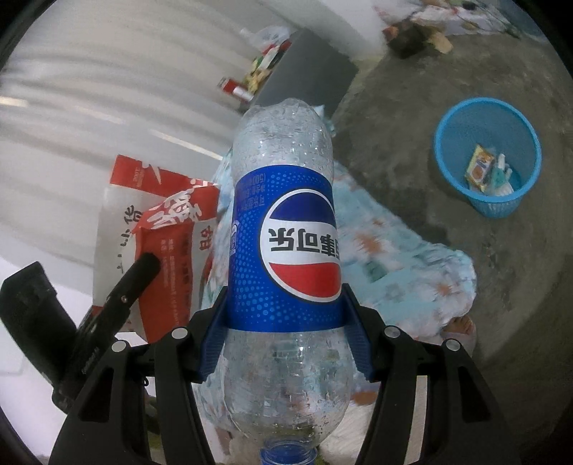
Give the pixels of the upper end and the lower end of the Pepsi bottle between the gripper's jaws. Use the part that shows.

column 283, row 99 and column 287, row 464

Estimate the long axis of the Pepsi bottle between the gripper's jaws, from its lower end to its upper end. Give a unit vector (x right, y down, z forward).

[-0.01, -0.94, 0.34]

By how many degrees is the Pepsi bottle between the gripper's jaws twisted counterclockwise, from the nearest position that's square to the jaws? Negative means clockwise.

1

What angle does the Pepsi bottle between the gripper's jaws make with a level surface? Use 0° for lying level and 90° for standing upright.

3 degrees

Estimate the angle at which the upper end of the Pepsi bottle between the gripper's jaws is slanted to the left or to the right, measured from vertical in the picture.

1 degree left

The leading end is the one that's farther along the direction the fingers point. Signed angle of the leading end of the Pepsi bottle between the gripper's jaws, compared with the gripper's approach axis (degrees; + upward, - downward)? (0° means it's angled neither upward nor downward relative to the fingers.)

56

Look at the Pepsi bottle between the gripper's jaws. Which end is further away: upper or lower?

upper

